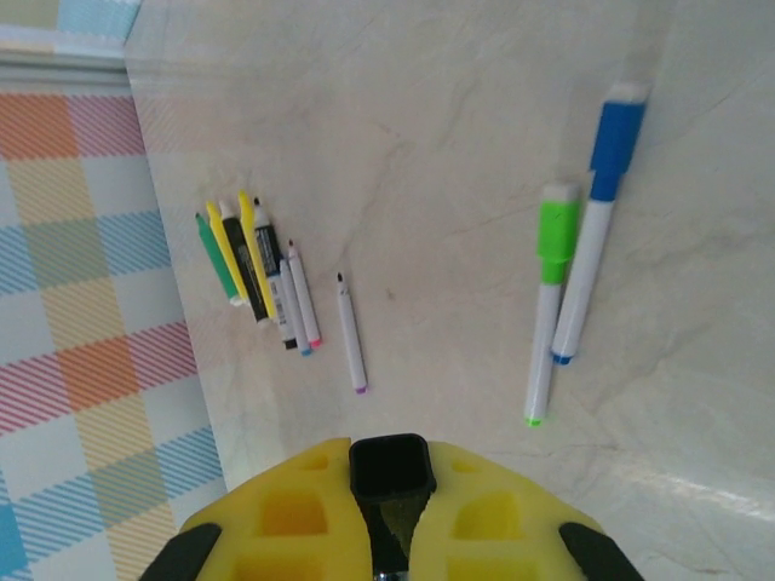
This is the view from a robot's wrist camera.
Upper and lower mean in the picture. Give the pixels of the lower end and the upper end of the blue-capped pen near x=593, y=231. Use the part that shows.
x=561, y=364 and x=628, y=82
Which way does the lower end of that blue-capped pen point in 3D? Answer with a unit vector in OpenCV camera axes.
[-0.04, 0.90, 0.44]
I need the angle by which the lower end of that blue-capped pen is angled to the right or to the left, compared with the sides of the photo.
13 degrees left
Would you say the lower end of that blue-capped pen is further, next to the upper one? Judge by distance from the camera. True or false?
true
